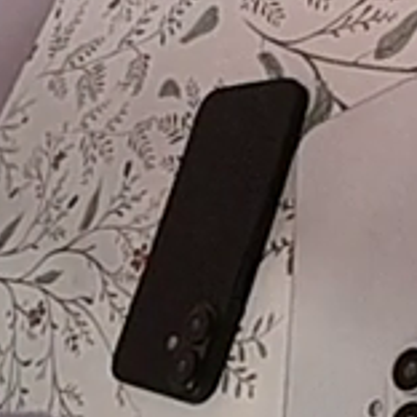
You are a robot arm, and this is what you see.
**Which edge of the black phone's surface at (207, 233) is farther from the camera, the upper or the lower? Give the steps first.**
Normal (right, down, forward): x=-0.72, y=-0.39, z=-0.57
Result: the upper edge

